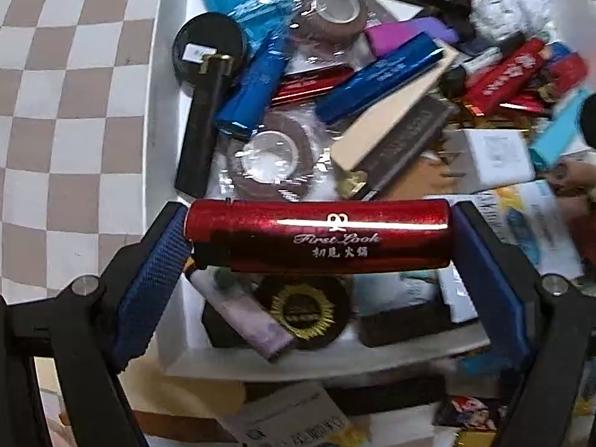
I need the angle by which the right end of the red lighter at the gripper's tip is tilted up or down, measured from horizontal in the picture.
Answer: 0°
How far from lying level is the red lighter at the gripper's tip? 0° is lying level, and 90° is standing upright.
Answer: 4°
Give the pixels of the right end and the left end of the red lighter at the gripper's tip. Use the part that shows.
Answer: (450, 234) and (184, 233)
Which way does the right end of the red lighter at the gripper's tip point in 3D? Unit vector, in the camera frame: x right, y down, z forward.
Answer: [1.00, 0.01, -0.02]
